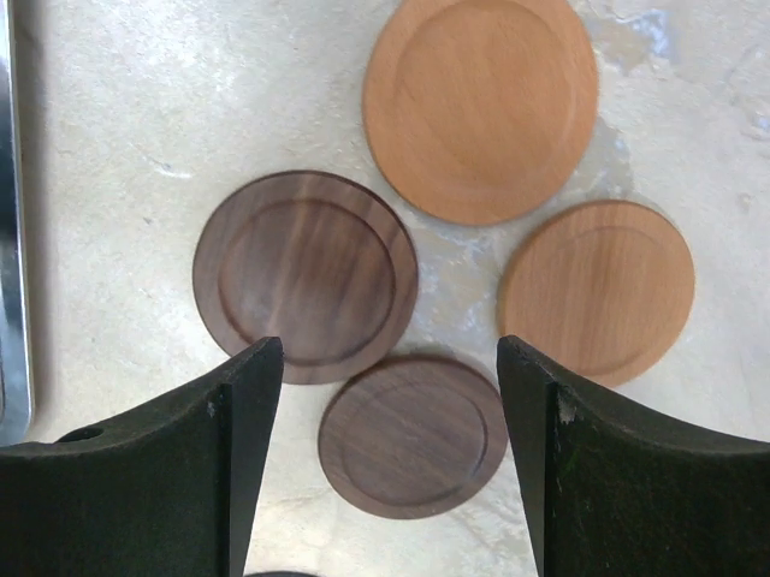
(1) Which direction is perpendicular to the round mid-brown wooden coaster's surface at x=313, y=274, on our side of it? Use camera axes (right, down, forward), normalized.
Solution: x=0.10, y=0.33, z=-0.94
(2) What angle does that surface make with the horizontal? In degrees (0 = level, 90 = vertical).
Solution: 1 deg
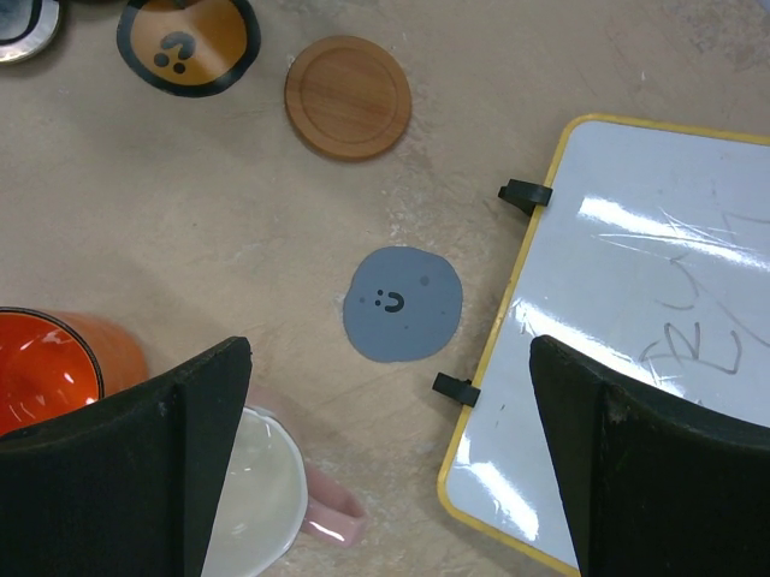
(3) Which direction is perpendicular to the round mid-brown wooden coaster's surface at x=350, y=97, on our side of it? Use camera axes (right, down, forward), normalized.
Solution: x=0.20, y=-0.06, z=-0.98
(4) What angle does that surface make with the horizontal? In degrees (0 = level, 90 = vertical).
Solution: 0 deg
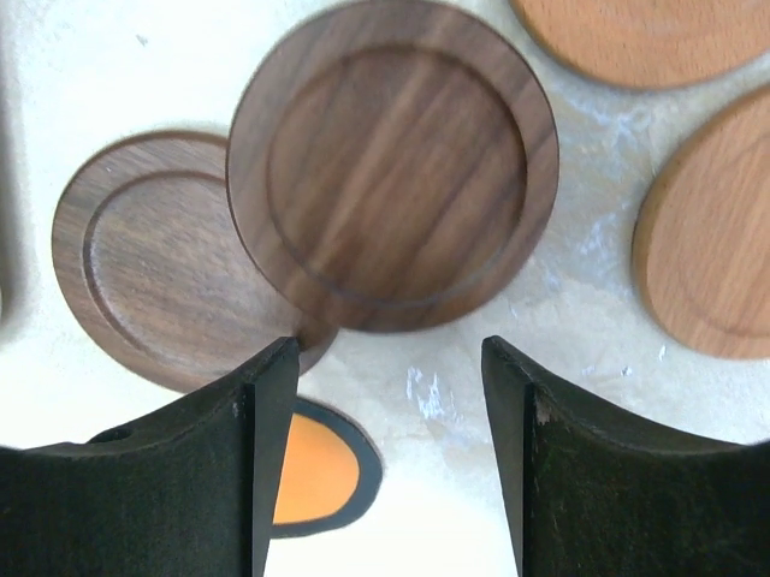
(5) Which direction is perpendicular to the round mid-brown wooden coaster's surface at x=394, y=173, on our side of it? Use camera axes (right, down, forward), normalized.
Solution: x=-0.03, y=0.42, z=-0.91
